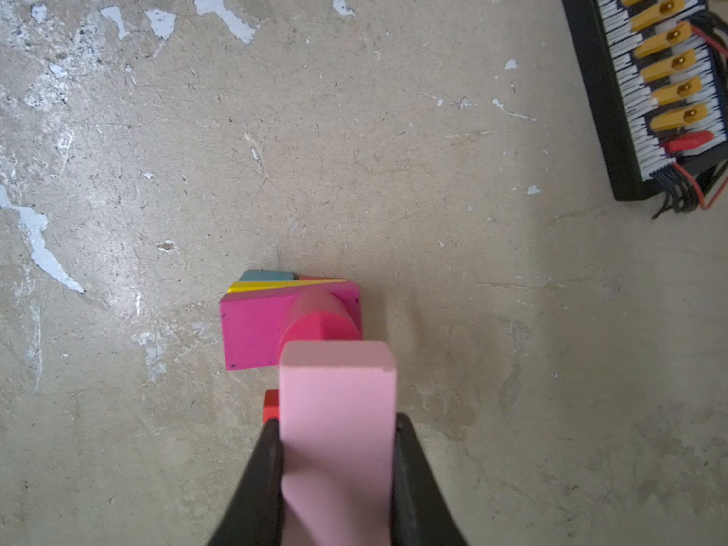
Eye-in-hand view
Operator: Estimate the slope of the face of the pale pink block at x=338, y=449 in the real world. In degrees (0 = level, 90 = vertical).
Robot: 7°.
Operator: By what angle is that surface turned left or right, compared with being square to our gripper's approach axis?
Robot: 2° right.
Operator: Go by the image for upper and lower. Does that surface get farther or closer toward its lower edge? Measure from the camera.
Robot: Farther.
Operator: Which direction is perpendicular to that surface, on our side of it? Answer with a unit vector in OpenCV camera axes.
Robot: [0.15, 0.08, -0.99]
